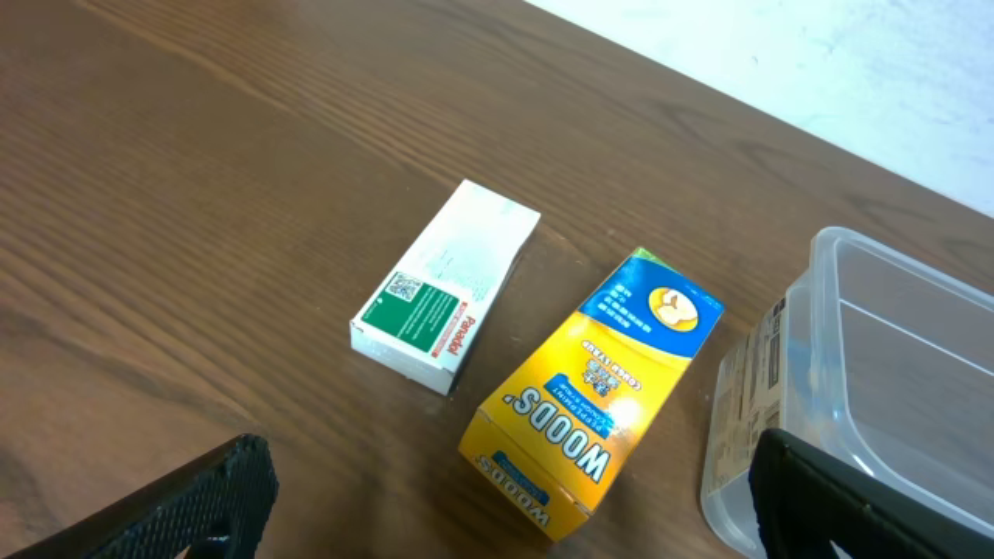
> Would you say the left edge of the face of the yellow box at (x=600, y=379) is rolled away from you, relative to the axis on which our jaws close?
No
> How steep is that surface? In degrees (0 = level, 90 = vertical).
1 degree
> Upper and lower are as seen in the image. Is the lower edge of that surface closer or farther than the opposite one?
Closer
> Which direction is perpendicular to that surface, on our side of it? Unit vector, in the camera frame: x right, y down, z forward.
x=0.23, y=-0.62, z=-0.75
